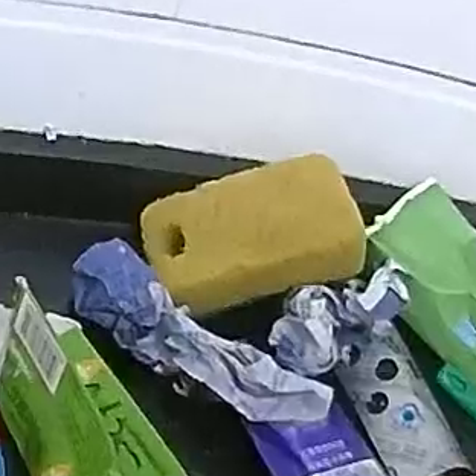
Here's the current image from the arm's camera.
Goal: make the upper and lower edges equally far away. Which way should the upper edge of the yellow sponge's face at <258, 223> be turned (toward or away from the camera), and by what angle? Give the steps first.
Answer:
Normal (right, down, forward): [-0.13, -0.63, -0.77]
Result: turn it toward the camera by 40°
